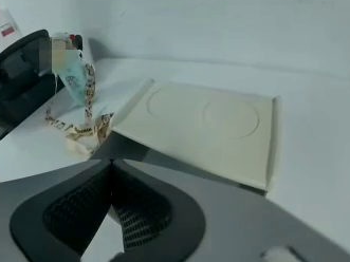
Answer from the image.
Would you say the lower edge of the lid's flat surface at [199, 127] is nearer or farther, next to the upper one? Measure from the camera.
nearer
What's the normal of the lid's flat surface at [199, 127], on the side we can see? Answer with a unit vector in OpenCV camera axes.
x=-0.11, y=-0.57, z=-0.81
